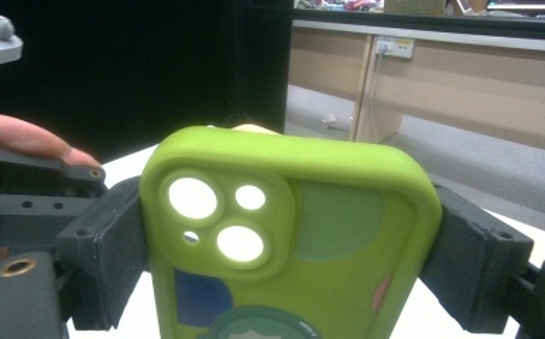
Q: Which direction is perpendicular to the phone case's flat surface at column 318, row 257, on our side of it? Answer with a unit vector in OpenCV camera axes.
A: [0.00, 0.37, -0.93]
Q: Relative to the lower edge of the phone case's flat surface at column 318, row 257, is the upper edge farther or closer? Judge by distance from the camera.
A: closer
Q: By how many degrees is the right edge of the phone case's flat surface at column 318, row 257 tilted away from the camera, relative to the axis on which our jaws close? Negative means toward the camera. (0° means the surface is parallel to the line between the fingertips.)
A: -5
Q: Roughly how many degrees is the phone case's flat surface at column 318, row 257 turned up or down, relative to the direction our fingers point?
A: 4° down
